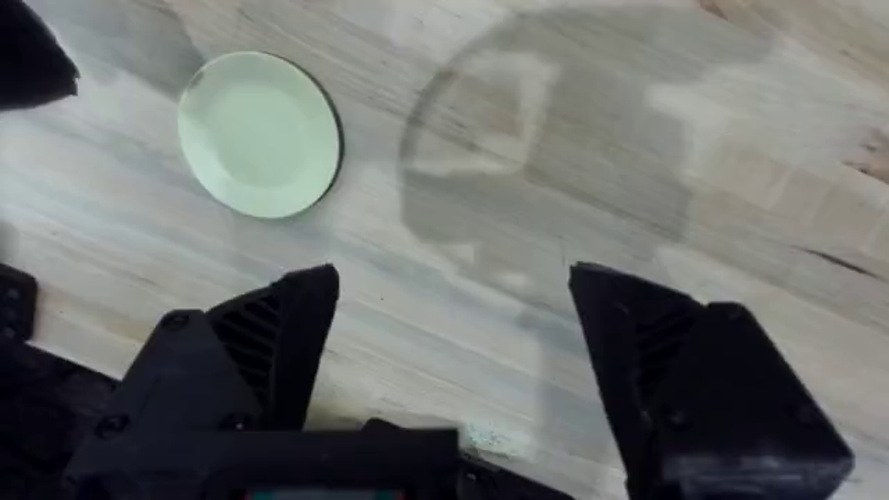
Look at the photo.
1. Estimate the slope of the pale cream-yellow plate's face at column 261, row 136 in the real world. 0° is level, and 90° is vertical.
2 degrees
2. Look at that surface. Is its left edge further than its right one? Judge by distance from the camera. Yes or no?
Yes
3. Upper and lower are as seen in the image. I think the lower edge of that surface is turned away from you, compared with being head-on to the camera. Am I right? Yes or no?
Yes
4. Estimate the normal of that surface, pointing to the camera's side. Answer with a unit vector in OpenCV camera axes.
x=-0.13, y=0.33, z=-0.94
